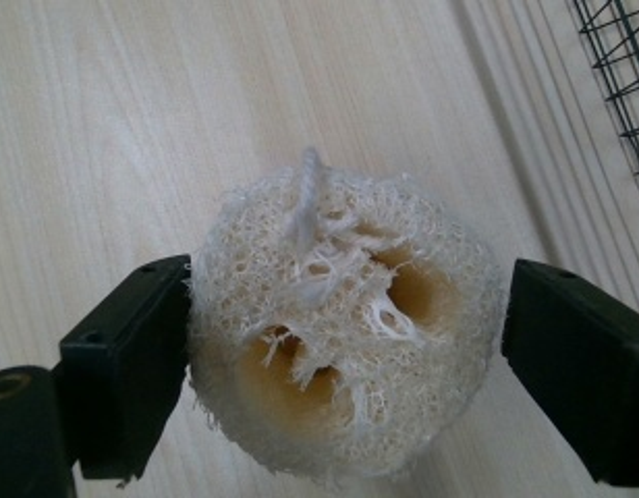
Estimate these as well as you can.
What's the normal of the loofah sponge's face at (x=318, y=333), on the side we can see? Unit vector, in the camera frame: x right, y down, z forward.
[0.02, 0.16, -0.99]
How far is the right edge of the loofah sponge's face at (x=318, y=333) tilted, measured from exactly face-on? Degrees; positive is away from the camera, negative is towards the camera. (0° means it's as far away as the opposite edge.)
1
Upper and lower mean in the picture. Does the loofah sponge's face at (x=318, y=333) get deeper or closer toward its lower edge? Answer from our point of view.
deeper
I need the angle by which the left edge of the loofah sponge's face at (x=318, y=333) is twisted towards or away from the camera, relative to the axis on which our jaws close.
away by 1 degree
